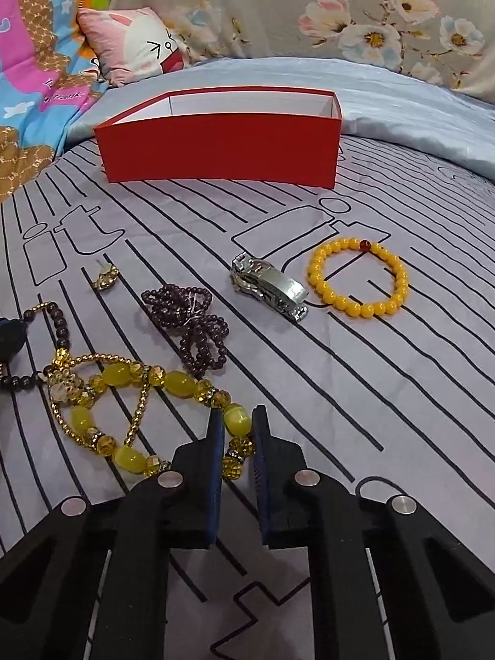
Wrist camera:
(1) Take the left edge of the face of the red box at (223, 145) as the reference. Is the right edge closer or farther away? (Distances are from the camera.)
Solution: closer
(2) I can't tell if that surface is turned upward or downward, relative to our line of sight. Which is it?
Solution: down
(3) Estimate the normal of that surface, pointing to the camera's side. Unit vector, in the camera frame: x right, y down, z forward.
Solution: x=-0.21, y=0.80, z=-0.57
